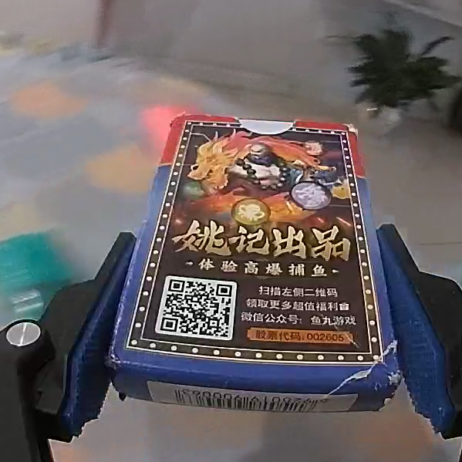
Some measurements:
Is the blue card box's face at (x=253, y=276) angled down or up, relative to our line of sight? Up
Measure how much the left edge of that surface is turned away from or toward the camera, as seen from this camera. Toward by 3 degrees
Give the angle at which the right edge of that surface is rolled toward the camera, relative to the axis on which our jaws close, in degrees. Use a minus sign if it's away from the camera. -3
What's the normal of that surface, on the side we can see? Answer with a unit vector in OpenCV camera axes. [0.02, -0.66, -0.75]
